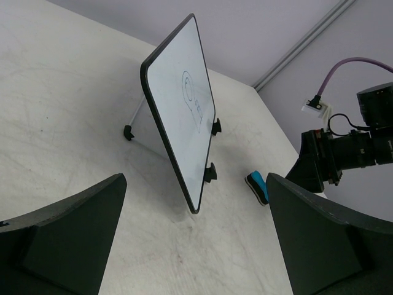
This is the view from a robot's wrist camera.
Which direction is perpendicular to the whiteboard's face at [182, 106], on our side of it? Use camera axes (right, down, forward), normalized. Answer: [0.96, -0.10, -0.25]
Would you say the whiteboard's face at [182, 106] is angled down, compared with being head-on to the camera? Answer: No
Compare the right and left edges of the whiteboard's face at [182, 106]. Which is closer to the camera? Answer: The left edge
